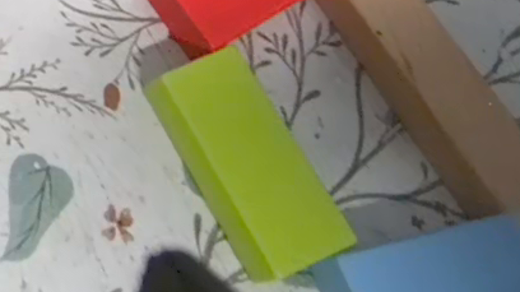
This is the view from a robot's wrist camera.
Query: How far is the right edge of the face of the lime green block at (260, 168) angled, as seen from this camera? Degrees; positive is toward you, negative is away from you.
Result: -29
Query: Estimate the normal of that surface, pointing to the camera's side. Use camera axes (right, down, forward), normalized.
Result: x=0.48, y=-0.23, z=-0.85
